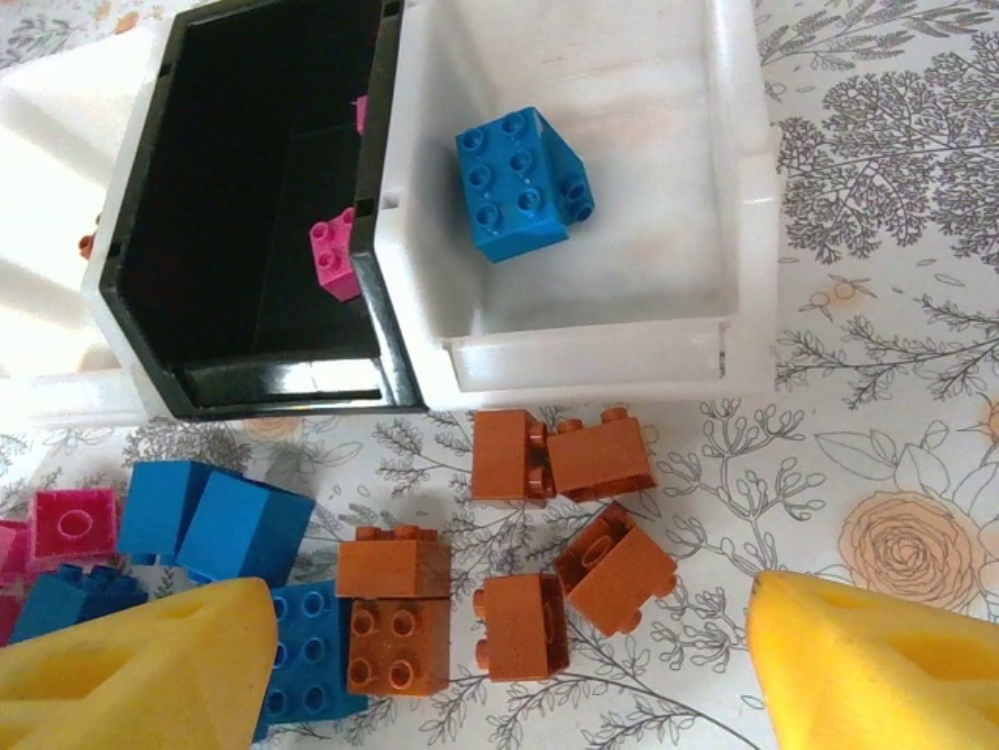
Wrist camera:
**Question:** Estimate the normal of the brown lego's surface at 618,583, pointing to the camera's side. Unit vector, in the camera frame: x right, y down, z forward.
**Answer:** (0.03, 0.02, -1.00)

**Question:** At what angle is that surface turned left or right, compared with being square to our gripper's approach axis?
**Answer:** Right by 2 degrees

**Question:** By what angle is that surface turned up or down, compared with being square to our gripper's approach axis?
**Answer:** Up by 24 degrees

